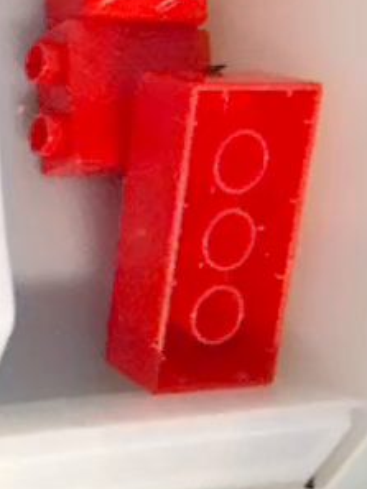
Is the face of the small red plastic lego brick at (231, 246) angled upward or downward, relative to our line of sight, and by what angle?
down by 13°
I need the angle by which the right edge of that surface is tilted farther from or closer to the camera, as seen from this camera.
farther by 31°
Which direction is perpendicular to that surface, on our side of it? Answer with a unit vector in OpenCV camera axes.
x=0.48, y=0.20, z=-0.86
